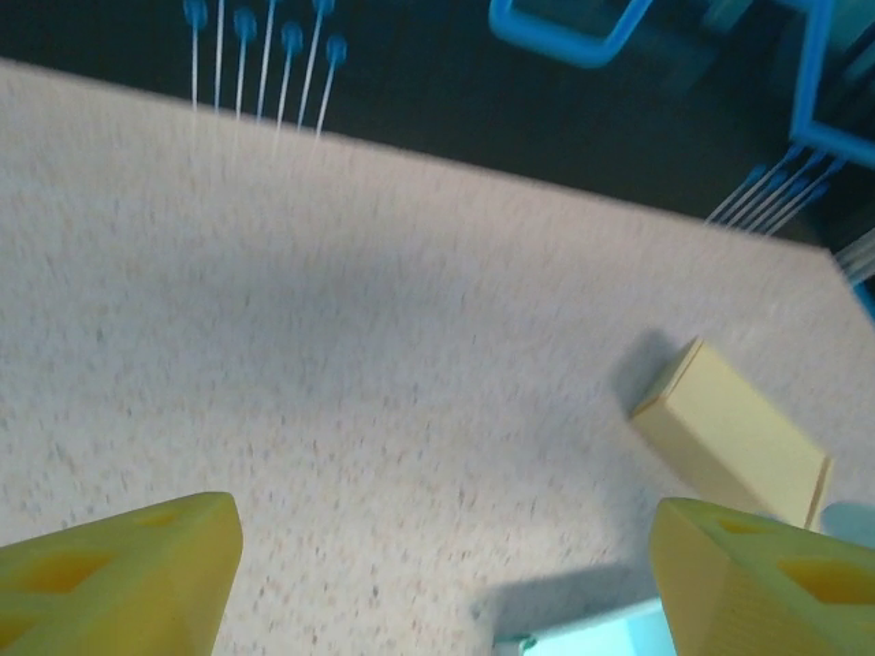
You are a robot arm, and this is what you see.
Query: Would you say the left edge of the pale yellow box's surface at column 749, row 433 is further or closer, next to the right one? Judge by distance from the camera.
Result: Closer.
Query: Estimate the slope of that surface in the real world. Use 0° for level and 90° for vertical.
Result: 0°.
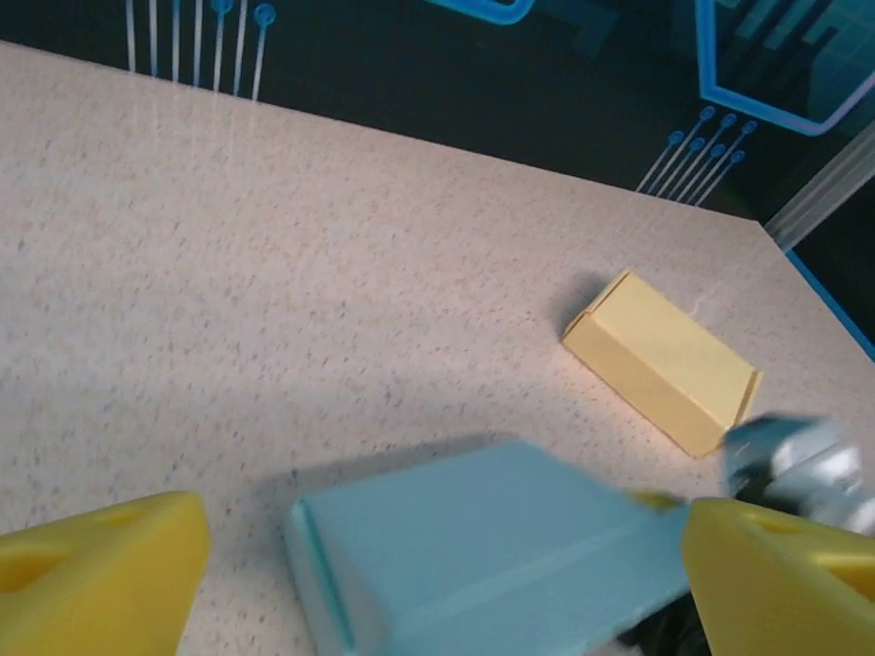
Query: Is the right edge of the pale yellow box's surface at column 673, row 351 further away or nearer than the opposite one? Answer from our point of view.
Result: Further away.
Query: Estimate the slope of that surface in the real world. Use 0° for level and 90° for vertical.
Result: 0°.
